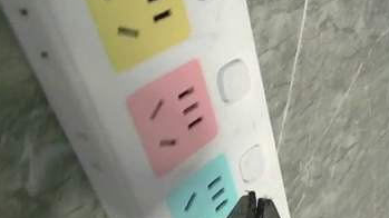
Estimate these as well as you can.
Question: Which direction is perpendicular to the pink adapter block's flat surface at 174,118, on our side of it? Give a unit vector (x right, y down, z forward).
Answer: (0.66, 0.16, -0.73)

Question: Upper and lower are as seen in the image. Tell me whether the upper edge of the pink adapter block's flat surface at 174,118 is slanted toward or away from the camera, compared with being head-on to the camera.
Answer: toward

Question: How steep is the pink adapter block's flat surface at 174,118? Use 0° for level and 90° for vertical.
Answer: 0°

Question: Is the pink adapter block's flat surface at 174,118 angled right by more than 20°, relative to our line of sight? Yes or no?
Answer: yes

